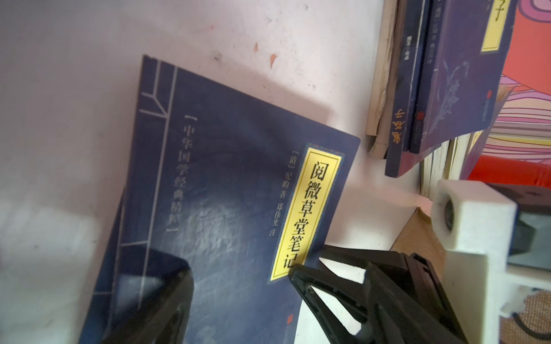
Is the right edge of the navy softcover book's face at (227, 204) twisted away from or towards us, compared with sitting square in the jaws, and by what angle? away from us by 36°
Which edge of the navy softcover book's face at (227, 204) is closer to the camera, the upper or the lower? the upper edge
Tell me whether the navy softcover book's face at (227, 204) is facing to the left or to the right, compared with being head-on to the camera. to the right
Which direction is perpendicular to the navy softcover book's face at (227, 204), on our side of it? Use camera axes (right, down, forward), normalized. x=0.59, y=0.31, z=-0.75
